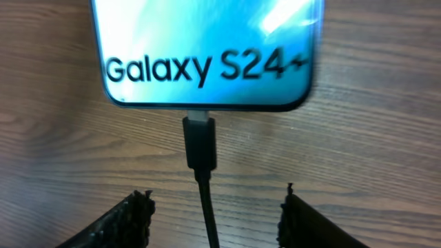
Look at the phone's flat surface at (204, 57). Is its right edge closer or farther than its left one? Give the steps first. Normal (right, down, forward): x=-0.25, y=0.32, z=-0.91
Result: Closer
